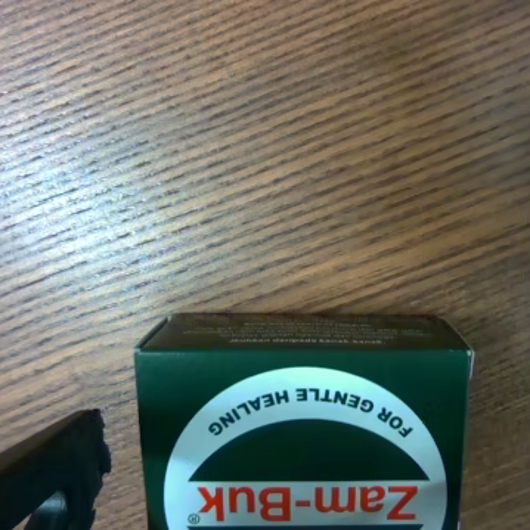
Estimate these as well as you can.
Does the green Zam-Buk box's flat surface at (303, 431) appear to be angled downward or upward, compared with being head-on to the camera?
down
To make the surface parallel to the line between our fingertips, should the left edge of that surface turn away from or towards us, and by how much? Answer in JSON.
{"turn": "none", "degrees": 0}
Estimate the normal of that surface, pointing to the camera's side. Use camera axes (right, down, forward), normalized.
[-0.12, 0.16, -0.98]
